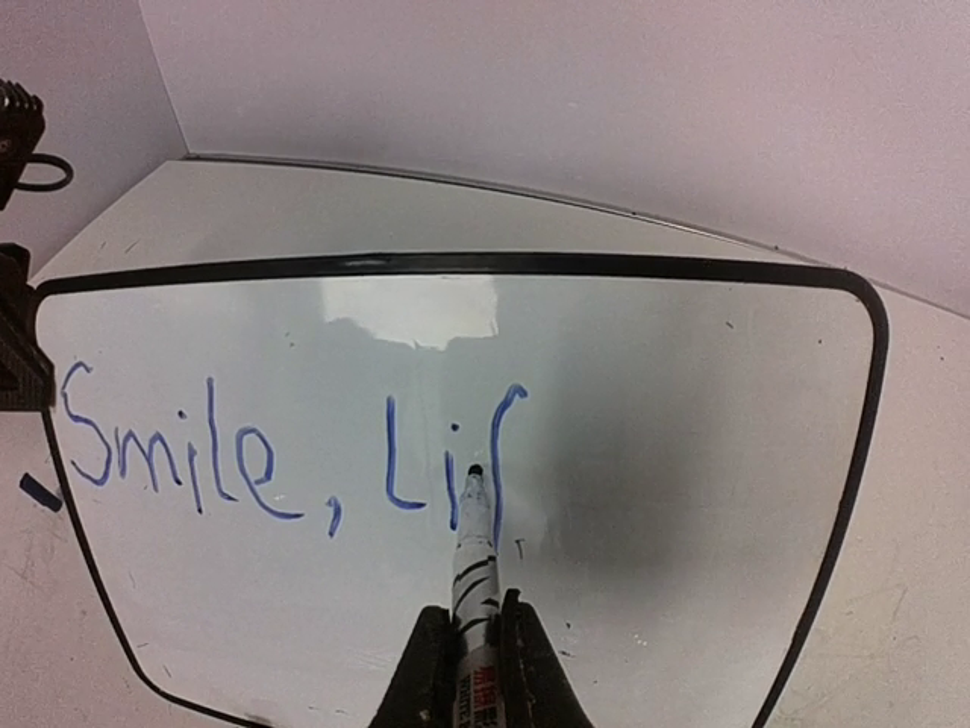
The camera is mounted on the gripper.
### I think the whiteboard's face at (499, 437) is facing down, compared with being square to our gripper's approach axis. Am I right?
No.

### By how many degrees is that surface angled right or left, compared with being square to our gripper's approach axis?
Left by 7 deg.

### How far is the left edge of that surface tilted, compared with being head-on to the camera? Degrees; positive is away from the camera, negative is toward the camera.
4

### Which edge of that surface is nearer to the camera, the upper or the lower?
Upper.

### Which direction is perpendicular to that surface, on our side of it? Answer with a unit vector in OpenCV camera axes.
(-0.09, 0.24, -0.97)

